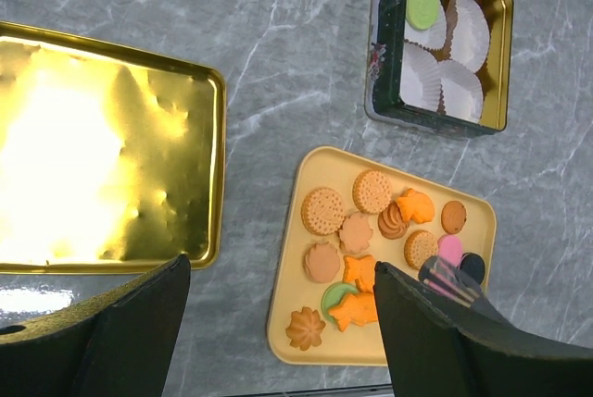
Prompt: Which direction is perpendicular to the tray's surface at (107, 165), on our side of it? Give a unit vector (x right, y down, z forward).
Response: x=0.44, y=-0.03, z=-0.90

